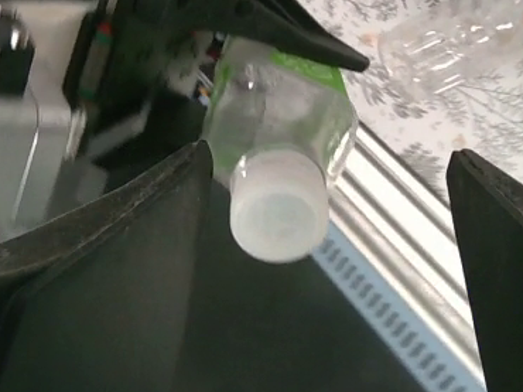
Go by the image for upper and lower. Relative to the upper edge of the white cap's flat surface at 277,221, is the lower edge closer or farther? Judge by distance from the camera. farther
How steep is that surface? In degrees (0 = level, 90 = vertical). 43°
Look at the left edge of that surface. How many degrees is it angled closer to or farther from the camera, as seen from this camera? 1° farther
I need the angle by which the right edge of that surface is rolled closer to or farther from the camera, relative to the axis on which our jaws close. 5° farther
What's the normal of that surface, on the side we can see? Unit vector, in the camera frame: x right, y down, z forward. (-0.04, 0.47, -0.88)
